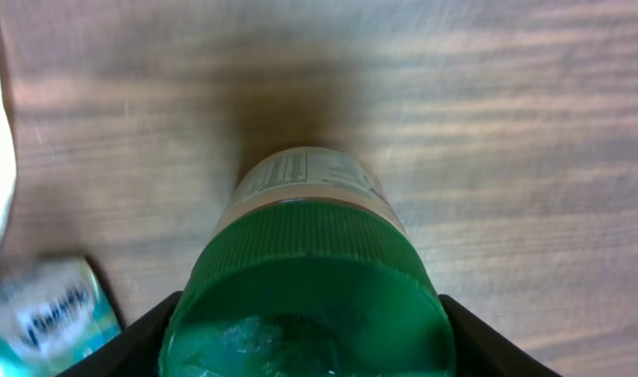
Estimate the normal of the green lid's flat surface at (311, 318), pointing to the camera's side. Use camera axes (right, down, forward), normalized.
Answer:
x=0.04, y=0.22, z=-0.97
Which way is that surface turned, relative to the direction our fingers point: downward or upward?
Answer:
Up.
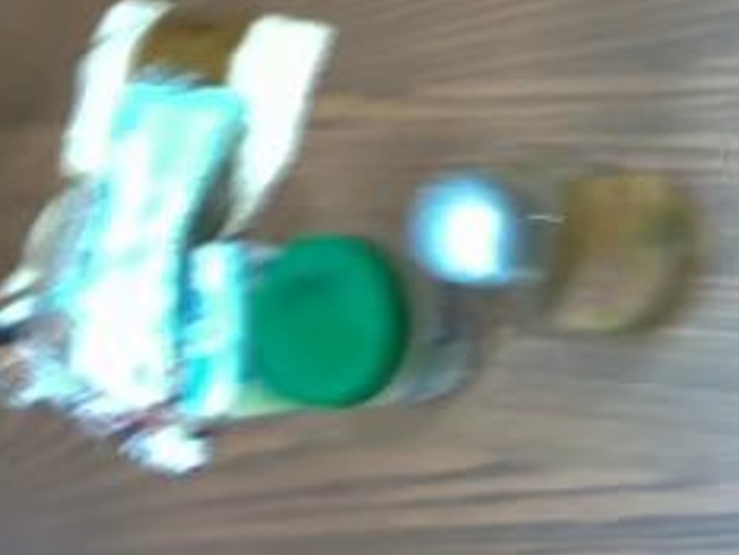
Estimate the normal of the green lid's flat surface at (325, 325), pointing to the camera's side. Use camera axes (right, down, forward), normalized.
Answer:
x=-0.53, y=-0.08, z=-0.85
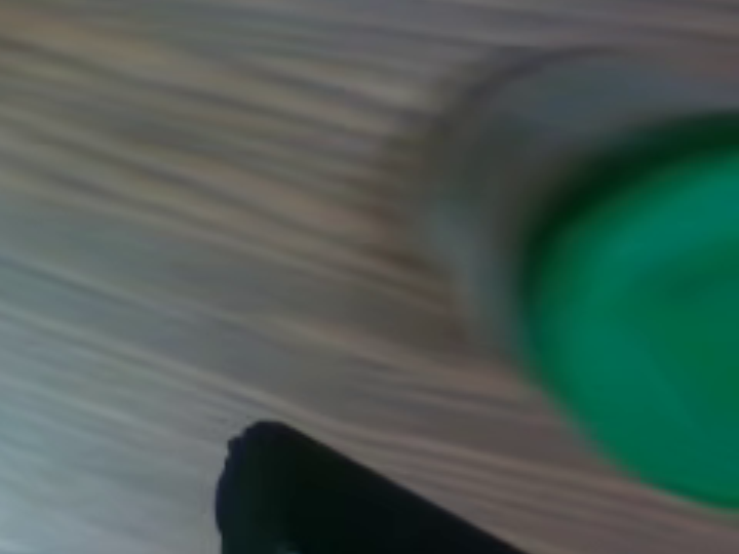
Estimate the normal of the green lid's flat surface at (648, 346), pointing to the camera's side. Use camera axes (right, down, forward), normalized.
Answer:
x=0.11, y=0.35, z=-0.93
